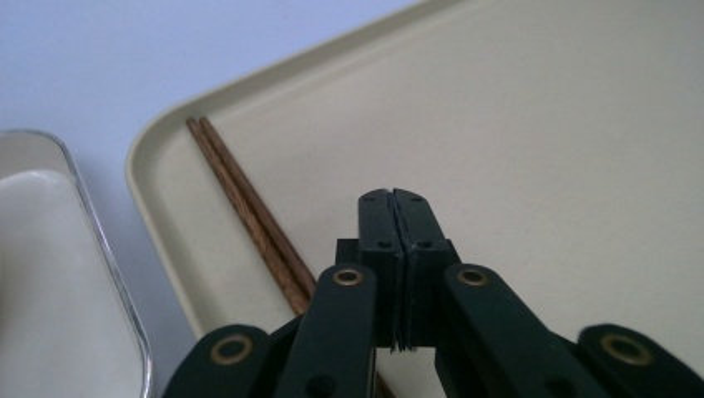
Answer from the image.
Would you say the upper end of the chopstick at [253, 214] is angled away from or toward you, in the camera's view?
away

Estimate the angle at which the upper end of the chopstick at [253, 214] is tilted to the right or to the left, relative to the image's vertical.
left by 32 deg

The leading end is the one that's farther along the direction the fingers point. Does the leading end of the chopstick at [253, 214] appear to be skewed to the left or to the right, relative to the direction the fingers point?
left

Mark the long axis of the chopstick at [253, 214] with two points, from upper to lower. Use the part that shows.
[193, 117] and [311, 306]

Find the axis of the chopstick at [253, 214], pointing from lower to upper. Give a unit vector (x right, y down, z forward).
x=-0.56, y=-0.67, z=0.49

